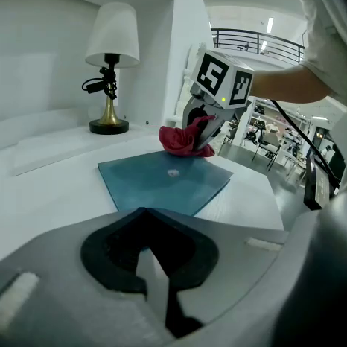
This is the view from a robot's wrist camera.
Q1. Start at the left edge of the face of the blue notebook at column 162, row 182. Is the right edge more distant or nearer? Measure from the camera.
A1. more distant

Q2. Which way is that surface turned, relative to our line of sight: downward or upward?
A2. up

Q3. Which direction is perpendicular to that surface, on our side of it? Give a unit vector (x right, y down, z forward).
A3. x=0.23, y=-0.77, z=-0.59

